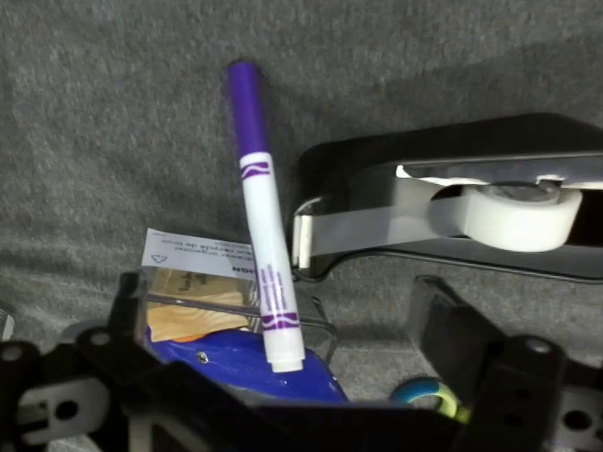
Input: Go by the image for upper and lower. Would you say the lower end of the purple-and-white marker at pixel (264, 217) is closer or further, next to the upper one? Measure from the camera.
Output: Closer.
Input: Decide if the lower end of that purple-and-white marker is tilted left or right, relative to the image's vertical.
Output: Right.
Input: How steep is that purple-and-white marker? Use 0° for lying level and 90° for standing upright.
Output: 38°.
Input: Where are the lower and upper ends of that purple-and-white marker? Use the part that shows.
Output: (288, 371) and (239, 61)
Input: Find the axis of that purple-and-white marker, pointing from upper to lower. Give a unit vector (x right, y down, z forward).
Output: [0.17, 0.97, -0.16]
